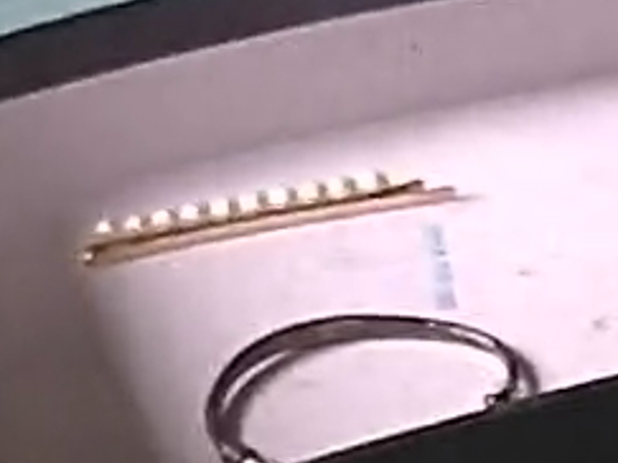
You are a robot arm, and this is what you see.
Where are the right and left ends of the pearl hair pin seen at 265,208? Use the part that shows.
450,179 and 81,245
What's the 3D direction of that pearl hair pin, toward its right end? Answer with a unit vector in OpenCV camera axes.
(0.99, -0.14, 0.05)
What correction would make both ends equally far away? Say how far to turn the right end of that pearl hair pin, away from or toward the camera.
Turn it toward the camera by 2 degrees.
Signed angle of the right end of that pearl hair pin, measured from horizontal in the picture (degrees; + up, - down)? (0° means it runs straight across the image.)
10
